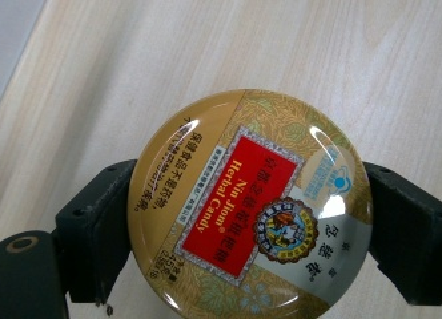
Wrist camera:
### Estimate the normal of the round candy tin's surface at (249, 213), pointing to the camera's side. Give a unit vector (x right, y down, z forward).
(0.00, -0.04, -1.00)

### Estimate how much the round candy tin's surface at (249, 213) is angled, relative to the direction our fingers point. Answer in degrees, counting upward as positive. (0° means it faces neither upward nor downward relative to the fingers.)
21

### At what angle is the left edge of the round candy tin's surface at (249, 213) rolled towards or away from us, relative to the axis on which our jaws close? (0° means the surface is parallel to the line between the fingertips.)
1° away.

